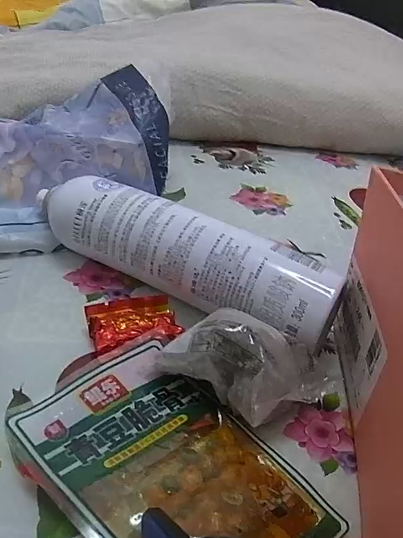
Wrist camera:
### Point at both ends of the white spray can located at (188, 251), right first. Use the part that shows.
(333, 318) and (37, 197)

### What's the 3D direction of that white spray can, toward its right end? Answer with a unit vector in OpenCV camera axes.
[0.86, 0.36, -0.37]

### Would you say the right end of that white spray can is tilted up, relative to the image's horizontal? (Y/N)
N

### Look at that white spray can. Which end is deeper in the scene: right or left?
the left end

